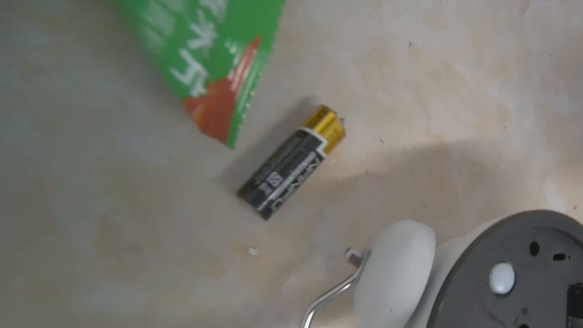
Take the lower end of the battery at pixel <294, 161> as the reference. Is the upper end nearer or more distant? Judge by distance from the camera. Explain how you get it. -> Ends: upper <338, 117>; lower <250, 206>
Axis, lower to upper (right, down, forward): [0.70, -0.67, 0.22]
Result: more distant
